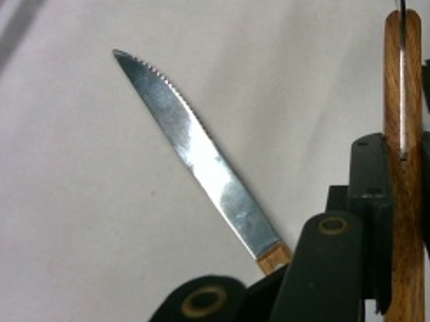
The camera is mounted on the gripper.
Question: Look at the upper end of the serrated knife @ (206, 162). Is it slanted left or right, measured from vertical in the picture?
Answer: left

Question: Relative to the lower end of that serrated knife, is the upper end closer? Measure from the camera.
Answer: no

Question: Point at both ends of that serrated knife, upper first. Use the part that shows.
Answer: (125, 44) and (279, 268)

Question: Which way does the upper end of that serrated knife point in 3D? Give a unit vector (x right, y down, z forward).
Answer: (-0.53, -0.82, 0.22)

